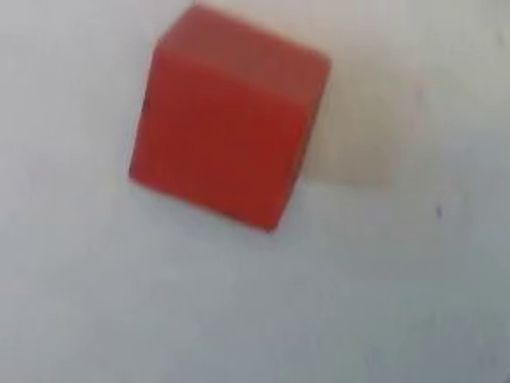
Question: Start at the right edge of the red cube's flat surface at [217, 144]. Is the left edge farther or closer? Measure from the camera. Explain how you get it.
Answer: Normal (right, down, forward): (-0.22, 0.41, -0.89)
Result: farther

